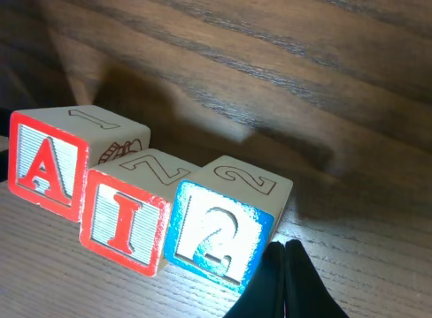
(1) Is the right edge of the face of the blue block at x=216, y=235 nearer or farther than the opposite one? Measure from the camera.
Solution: nearer
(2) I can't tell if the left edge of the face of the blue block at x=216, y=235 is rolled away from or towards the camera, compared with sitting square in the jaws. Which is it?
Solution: away
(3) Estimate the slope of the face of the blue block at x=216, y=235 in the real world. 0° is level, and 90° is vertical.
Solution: 3°
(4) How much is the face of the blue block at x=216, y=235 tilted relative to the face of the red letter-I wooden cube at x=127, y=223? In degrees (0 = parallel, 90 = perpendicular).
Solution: 2°
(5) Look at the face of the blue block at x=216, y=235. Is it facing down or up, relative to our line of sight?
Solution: down
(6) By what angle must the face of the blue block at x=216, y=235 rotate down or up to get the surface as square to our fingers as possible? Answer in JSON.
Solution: {"turn": "down", "degrees": 12}
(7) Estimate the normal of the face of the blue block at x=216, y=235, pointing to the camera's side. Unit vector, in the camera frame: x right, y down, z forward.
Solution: [-0.38, 0.22, -0.90]
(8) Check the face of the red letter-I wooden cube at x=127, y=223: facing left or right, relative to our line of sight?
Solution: left
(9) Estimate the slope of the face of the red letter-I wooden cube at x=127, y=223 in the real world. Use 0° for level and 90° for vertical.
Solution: 2°
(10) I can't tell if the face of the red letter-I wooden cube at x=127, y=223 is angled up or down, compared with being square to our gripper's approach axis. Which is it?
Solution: up
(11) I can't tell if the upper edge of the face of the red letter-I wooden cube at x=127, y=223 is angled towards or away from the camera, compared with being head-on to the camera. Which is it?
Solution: towards
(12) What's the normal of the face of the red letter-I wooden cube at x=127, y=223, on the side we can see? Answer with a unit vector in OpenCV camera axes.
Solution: [-0.39, 0.25, -0.89]
